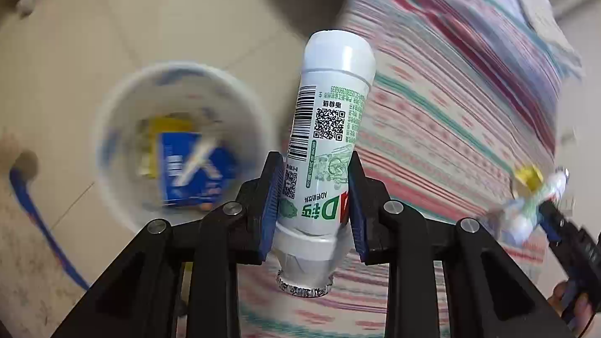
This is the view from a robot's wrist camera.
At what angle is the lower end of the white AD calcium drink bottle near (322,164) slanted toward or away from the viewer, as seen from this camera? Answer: 0°
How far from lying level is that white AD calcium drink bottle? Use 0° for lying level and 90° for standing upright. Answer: 7°
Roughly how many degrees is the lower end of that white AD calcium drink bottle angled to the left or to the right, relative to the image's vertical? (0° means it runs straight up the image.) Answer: 8° left
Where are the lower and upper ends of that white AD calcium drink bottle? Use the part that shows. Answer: (302,296) and (339,30)
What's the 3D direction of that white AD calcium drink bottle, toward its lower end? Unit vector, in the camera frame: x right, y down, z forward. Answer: (-0.15, 0.99, 0.02)
